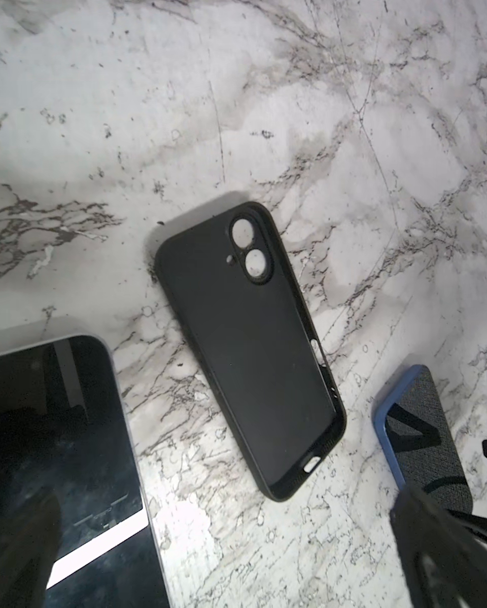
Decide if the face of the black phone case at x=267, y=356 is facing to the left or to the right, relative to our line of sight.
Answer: right
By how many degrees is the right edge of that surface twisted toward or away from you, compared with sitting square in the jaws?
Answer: away by 30 deg
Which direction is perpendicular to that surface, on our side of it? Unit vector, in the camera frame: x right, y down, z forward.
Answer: x=0.56, y=-0.08, z=-0.83
